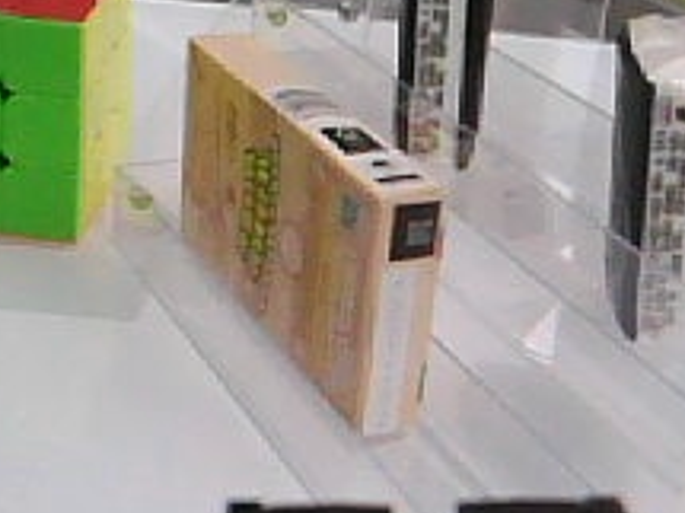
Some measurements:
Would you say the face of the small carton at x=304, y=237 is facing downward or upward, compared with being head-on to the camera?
down
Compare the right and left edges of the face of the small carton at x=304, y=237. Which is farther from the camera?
left
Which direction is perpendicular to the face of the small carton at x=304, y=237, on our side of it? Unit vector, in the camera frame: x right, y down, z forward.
[-0.89, 0.12, -0.44]
